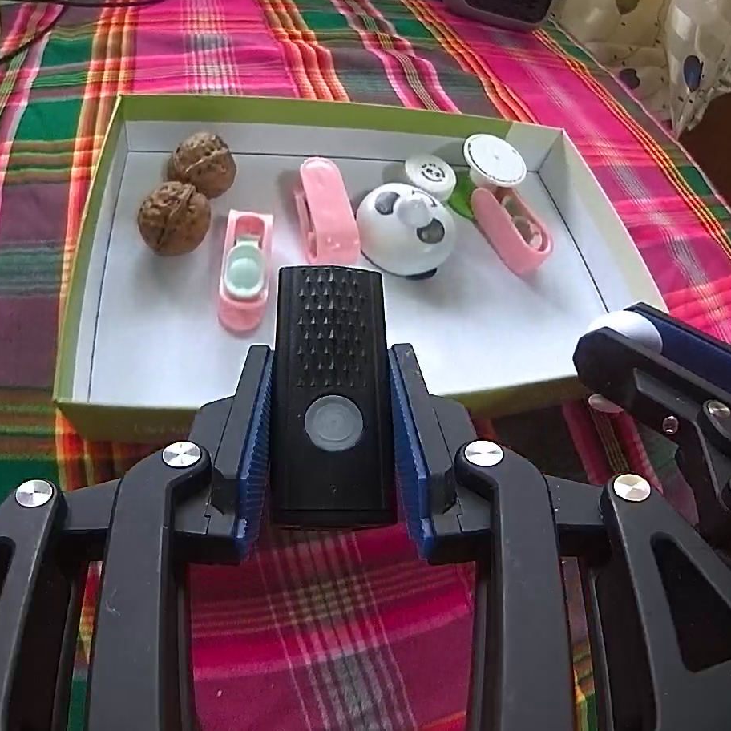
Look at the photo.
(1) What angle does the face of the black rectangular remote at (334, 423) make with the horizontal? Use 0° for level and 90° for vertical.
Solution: 10°
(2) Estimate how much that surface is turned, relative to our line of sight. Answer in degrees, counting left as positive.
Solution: -6
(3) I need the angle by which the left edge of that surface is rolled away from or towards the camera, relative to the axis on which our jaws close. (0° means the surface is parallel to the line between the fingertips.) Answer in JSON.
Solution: {"direction": "towards", "degrees": 5}
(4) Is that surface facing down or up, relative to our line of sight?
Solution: up
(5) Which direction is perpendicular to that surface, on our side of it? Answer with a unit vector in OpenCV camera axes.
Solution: [0.16, -0.29, -0.94]
